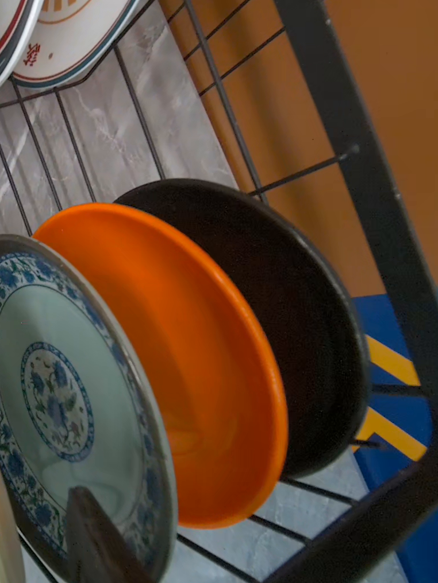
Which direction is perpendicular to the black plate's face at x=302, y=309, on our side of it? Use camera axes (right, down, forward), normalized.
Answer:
x=-0.32, y=0.20, z=-0.93
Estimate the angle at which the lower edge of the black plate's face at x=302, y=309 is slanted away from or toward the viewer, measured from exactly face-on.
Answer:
Away by 13 degrees.
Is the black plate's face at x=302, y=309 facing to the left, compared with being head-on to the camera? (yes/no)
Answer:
Yes.
